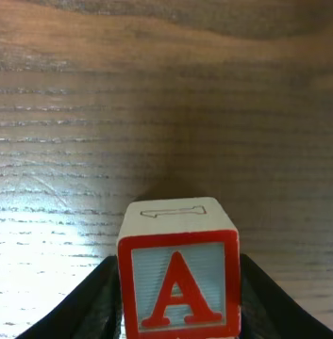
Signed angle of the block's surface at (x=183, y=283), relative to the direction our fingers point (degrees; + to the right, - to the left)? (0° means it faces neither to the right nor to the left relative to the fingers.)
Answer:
3
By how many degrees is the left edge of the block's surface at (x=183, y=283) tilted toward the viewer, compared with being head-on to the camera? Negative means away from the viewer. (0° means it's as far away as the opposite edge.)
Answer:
5
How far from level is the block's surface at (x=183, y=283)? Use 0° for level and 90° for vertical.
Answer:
5°
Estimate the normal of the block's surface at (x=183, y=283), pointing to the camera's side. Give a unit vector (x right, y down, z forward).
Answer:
x=0.02, y=0.07, z=-1.00
